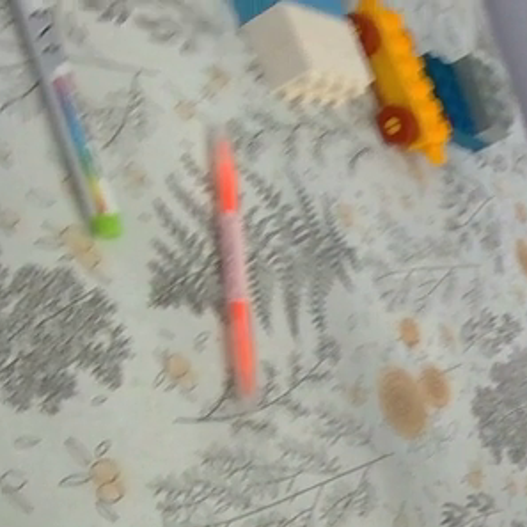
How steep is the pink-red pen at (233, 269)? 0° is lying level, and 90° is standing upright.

0 degrees

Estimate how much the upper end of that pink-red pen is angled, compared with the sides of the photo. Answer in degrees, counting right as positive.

-5

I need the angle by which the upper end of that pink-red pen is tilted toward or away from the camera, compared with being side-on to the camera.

away by 29 degrees

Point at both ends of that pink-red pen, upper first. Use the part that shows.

(221, 133) and (246, 396)

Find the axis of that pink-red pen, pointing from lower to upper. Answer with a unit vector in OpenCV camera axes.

(-0.05, -0.87, 0.49)

